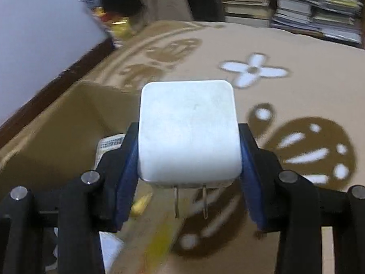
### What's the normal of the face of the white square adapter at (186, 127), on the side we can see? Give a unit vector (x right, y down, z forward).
x=0.00, y=-0.41, z=-0.91

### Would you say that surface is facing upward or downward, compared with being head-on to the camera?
Up.

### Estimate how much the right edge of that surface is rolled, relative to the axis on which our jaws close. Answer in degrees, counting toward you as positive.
-1

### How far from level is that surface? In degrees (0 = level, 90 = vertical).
17 degrees.

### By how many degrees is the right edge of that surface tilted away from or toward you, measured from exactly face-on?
Away by 1 degree.

